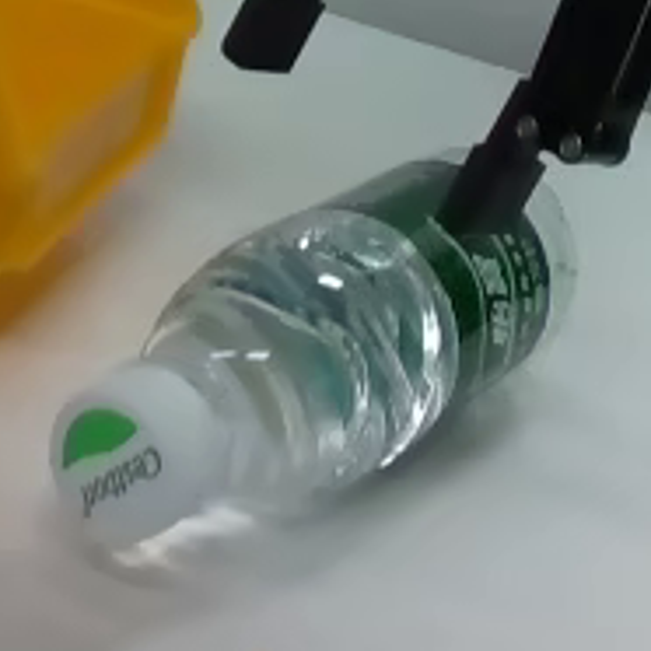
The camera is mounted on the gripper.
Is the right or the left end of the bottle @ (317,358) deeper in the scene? The right end
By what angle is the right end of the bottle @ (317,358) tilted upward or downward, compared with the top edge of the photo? 28° upward
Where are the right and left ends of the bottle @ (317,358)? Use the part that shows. (570,225) and (59,496)
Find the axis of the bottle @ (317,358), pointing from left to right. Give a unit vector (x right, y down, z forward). (0.61, -0.31, 0.73)
